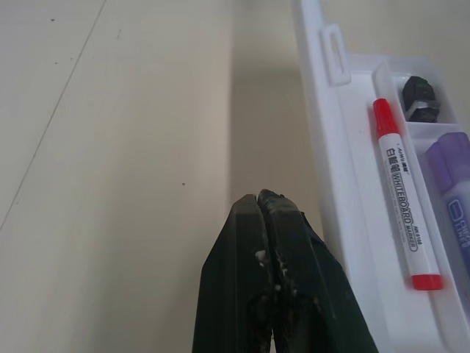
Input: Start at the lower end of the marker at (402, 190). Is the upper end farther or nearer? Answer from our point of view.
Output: farther
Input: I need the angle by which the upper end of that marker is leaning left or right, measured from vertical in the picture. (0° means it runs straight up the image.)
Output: 15 deg left
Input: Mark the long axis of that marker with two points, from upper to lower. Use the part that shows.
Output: (377, 99) and (428, 289)
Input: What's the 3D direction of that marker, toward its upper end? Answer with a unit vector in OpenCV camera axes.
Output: (-0.01, -0.91, 0.42)
